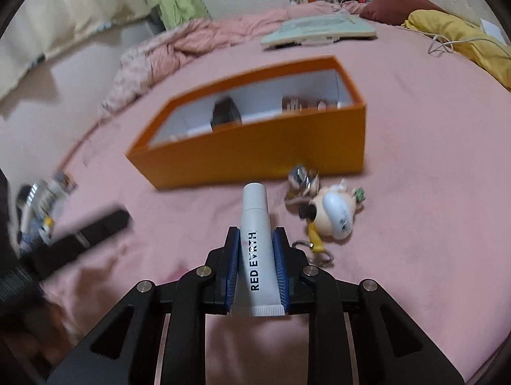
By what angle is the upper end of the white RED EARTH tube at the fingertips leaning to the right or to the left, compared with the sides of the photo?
to the left by 2°

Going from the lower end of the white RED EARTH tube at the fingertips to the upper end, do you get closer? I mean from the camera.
no

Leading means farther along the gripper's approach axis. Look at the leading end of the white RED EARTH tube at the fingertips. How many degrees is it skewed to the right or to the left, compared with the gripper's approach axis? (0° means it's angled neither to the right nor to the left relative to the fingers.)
to the left by 1°

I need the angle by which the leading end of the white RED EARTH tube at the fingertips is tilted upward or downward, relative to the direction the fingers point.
upward by 22°

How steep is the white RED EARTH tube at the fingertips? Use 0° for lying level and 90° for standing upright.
12°

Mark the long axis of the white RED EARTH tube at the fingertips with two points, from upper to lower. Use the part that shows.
(253,182) and (257,317)

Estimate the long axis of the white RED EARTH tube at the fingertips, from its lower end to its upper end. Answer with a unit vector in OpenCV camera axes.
[-0.03, -0.64, 0.77]

